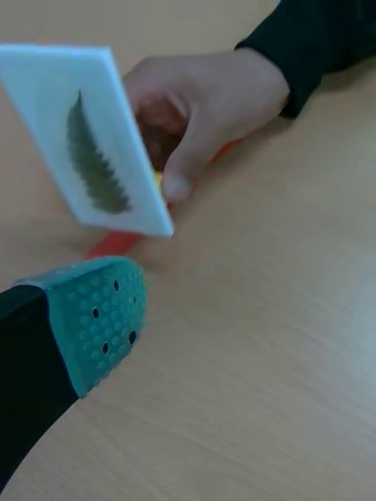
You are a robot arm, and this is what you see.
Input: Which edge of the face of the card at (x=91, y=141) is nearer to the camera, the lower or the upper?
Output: Upper.
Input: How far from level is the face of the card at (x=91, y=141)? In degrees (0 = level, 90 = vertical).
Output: 70°.
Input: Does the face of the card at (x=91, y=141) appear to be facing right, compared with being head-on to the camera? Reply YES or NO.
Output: NO
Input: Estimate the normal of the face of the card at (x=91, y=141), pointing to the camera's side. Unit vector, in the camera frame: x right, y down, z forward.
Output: (-0.39, 0.65, -0.65)
